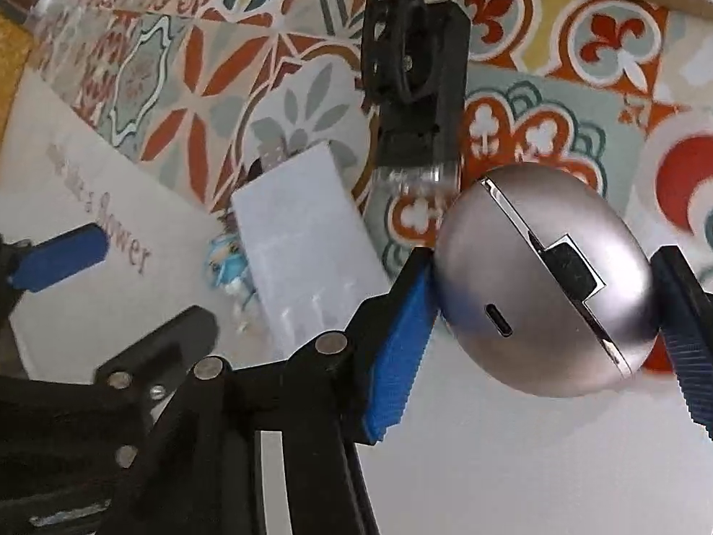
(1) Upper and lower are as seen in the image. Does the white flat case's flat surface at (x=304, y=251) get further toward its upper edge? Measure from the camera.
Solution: Yes
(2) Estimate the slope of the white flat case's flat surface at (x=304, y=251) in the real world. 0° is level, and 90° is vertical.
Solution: 10°
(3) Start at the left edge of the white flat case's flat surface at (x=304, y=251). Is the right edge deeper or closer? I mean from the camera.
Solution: Closer
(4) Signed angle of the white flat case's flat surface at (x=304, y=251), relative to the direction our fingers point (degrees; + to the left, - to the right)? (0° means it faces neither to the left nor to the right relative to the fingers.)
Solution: -2
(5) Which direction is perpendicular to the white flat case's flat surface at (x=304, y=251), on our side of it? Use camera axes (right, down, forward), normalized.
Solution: (-0.37, -0.11, -0.92)
